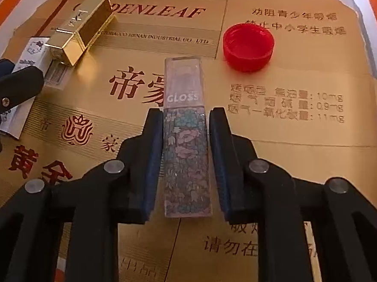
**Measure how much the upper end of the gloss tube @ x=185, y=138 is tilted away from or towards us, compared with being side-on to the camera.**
away from us by 22 degrees

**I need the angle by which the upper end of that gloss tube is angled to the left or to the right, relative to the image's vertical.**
to the left by 3 degrees

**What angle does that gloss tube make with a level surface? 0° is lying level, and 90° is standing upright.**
2 degrees

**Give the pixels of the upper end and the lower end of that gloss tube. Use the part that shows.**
x=181, y=57 and x=189, y=218

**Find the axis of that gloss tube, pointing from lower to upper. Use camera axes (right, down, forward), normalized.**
(-0.05, -0.94, 0.33)

